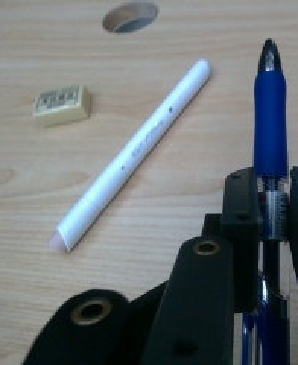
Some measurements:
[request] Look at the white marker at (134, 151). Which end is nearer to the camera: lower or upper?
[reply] The lower end
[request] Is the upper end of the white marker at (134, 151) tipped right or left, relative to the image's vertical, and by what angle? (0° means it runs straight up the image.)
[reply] 39° right
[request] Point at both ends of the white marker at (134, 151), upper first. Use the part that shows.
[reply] (207, 63) and (55, 248)
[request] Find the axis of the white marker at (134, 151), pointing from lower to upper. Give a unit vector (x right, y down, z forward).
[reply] x=0.57, y=-0.78, z=0.28
